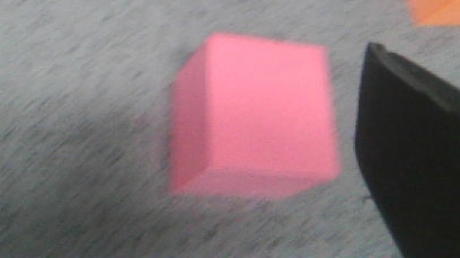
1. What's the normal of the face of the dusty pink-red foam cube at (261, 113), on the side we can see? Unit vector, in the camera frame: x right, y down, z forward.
(0.32, -0.23, -0.92)
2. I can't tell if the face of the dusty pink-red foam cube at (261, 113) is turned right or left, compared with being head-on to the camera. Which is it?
right
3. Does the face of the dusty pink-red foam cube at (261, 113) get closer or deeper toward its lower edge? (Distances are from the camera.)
closer
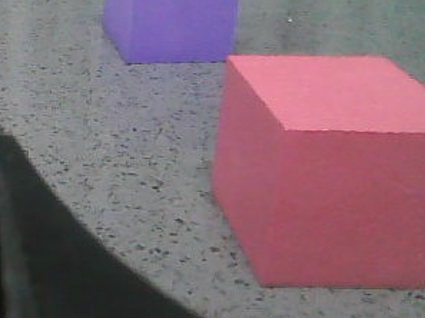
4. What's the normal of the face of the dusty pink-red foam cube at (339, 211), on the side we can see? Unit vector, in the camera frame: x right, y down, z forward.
(0.23, 0.51, -0.83)
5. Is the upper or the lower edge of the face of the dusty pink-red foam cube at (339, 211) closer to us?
upper
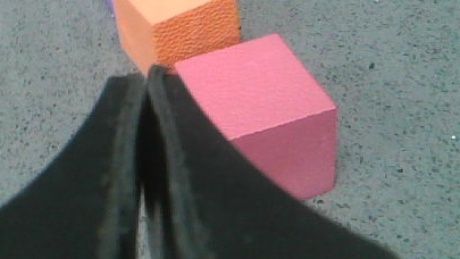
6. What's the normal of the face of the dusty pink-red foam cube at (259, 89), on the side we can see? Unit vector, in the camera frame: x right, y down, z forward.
(-0.06, -0.66, -0.74)
